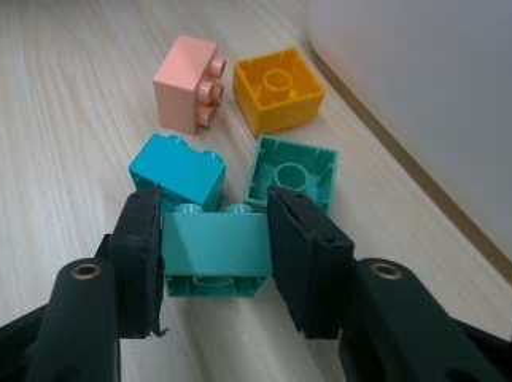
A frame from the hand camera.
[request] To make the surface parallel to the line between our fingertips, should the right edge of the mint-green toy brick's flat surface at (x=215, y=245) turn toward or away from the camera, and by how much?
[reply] turn it toward the camera by 2°
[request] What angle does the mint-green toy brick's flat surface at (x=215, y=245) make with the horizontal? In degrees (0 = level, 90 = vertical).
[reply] 11°
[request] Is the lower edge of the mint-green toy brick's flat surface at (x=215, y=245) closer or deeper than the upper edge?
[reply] closer
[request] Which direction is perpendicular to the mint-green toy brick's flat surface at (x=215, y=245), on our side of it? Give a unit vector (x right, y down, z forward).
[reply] [0.23, -0.33, -0.92]
